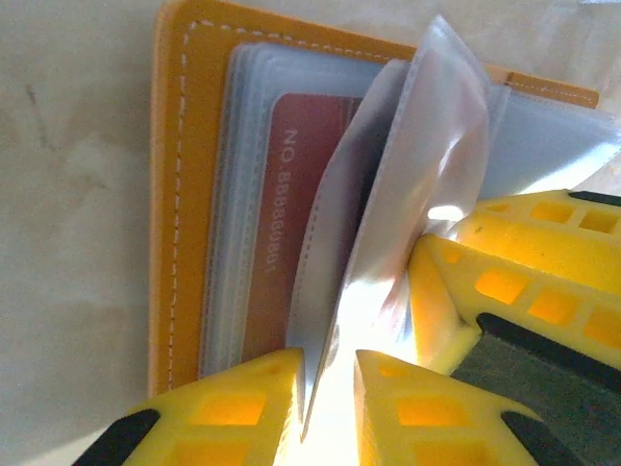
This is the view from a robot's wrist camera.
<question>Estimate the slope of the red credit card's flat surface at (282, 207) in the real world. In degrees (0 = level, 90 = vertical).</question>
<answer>2°.</answer>
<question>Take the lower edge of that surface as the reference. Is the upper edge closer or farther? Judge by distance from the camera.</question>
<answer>Closer.</answer>
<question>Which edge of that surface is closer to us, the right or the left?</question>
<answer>The left edge.</answer>
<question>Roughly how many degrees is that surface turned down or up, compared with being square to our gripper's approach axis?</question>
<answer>7° down.</answer>
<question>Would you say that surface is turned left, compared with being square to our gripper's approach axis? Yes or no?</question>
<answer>No.</answer>
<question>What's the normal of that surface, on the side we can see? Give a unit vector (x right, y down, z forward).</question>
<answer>x=0.61, y=0.44, z=-0.66</answer>
